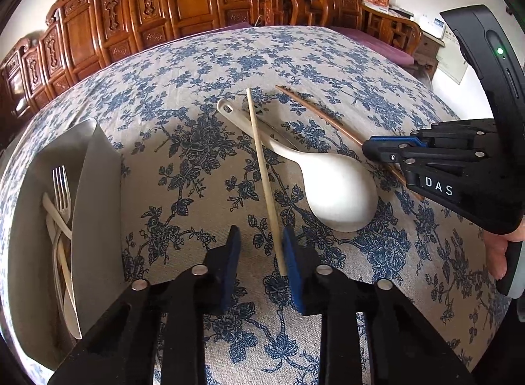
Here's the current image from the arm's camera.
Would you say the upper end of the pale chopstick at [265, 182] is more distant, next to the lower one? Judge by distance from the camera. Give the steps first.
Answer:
Ends: upper [247, 88]; lower [283, 275]
Axis, lower to upper (right, down, forward): [-0.16, -0.87, 0.46]
Result: yes
